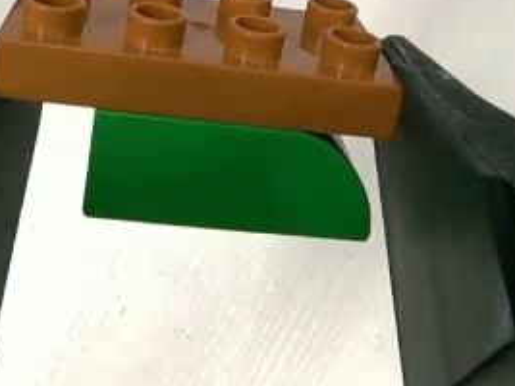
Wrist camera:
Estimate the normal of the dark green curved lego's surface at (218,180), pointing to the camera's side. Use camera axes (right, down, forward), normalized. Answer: (0.12, 0.47, -0.87)
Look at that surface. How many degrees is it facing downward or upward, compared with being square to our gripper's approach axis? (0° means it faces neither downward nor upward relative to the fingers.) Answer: Up by 39 degrees
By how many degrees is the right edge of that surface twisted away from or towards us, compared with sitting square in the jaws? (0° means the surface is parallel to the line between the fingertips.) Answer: Away by 5 degrees
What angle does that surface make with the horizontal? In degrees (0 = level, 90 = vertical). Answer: 29 degrees
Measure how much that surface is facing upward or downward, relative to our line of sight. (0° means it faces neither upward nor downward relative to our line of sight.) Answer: Down by 27 degrees
